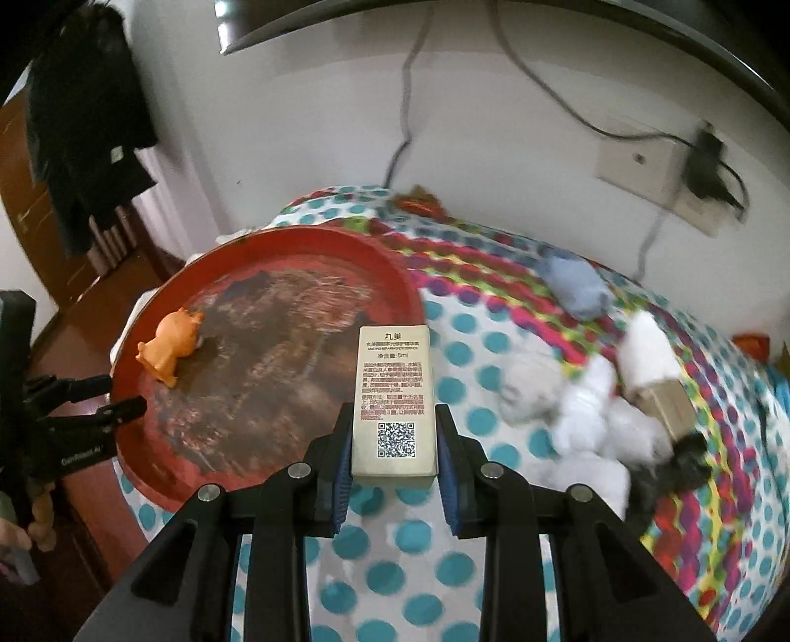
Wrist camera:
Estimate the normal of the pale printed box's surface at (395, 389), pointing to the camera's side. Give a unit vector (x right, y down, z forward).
(-0.04, -0.64, -0.77)
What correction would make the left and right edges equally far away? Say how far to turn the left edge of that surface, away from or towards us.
turn it 2 degrees towards us
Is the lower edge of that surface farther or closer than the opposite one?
closer
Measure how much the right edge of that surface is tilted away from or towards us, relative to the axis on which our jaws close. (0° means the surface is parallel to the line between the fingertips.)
3 degrees towards us
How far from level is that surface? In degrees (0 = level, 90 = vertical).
3 degrees
